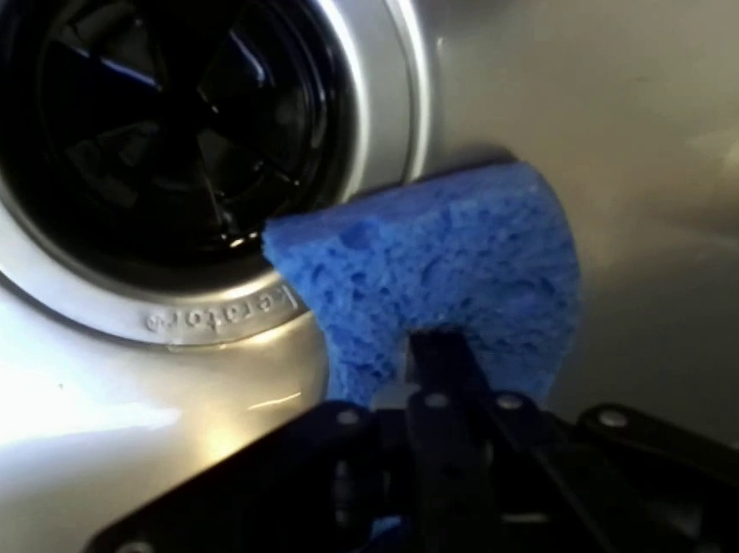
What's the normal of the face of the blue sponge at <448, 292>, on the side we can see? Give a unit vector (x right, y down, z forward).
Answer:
x=0.13, y=0.39, z=-0.91
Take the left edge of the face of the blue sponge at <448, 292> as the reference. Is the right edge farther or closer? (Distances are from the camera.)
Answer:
farther
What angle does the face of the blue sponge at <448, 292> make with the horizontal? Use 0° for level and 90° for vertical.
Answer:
3 degrees
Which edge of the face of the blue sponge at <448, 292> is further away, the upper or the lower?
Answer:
the lower edge
